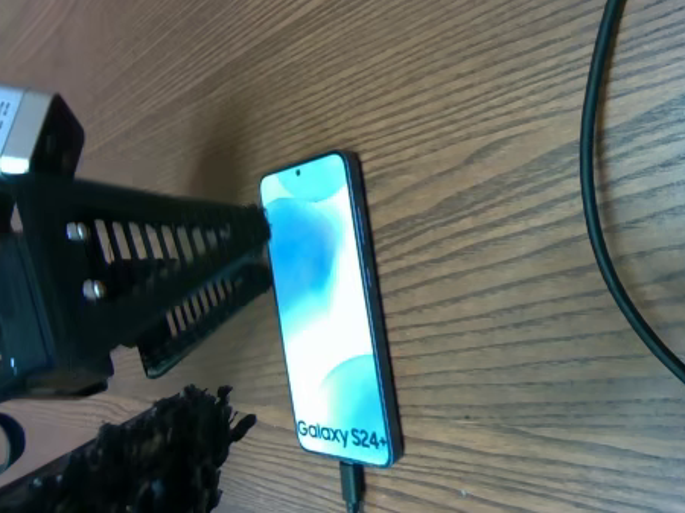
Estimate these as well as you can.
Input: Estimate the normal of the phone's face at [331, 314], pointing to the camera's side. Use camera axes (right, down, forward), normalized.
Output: x=-0.74, y=0.11, z=-0.66
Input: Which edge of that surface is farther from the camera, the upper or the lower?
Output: The lower edge
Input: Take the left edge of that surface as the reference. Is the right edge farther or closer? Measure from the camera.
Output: Closer
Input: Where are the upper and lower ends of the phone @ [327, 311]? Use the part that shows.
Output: [303, 155] and [355, 475]
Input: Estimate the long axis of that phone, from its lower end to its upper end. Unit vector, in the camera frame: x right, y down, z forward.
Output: x=-0.16, y=-0.99, z=0.01
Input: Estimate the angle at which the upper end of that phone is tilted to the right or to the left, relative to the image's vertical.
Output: To the left by 9°
